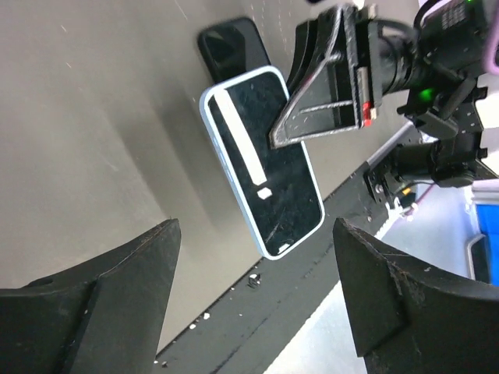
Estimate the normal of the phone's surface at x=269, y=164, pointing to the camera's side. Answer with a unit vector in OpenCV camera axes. (0.56, 0.10, -0.83)
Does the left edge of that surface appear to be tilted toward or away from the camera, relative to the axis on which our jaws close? Toward.
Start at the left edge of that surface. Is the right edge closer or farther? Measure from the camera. Farther.
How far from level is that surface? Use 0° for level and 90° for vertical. 6 deg.
